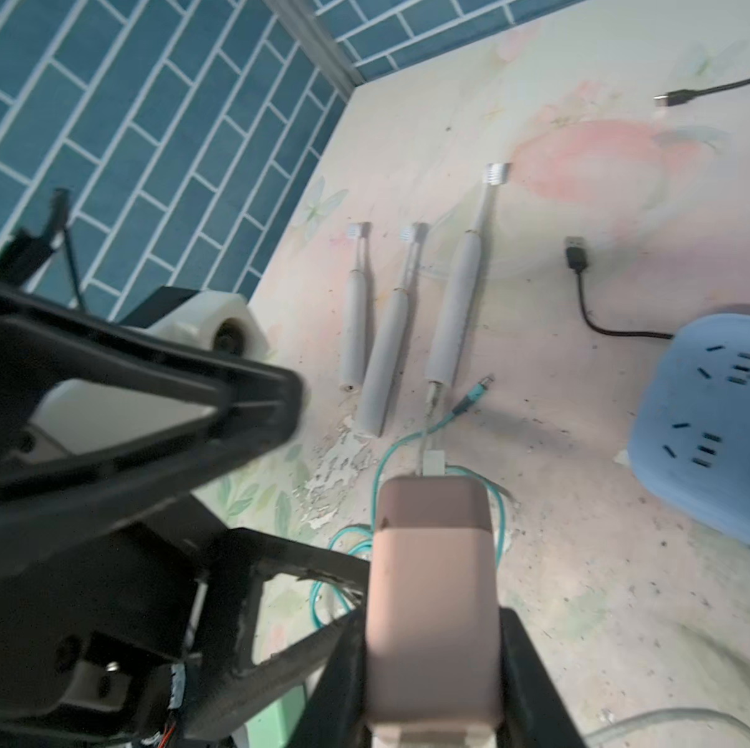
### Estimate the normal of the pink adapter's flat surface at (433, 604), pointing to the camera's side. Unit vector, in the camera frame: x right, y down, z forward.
(-0.15, -0.62, -0.77)

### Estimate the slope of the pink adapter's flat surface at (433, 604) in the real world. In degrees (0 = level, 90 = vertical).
33°

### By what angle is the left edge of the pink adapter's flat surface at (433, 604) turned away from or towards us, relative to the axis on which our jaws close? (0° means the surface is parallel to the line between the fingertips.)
4° away from us

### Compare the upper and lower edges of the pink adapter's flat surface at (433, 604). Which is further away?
the upper edge

